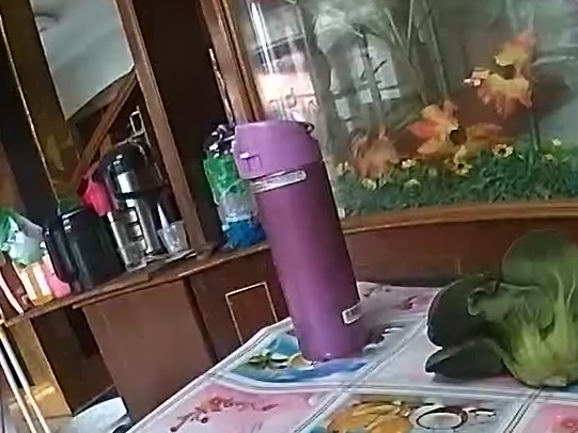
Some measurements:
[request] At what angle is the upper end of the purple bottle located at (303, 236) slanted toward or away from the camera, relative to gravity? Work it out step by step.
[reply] Ends: upper (267, 115); lower (338, 359)
Axis, lower to upper (right, down, forward): [-0.28, -0.95, -0.11]
Up: [-0.26, -0.96, -0.10]
Result: 0°
